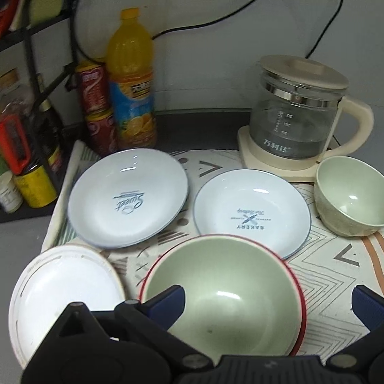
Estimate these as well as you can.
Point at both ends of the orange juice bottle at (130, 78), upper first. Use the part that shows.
(129, 8) and (138, 150)
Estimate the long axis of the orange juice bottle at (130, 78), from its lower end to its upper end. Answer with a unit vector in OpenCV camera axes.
[-0.06, -0.76, -0.65]
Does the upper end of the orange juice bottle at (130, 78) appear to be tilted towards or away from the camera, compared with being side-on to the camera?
towards
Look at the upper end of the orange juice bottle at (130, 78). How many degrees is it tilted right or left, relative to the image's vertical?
left by 4°
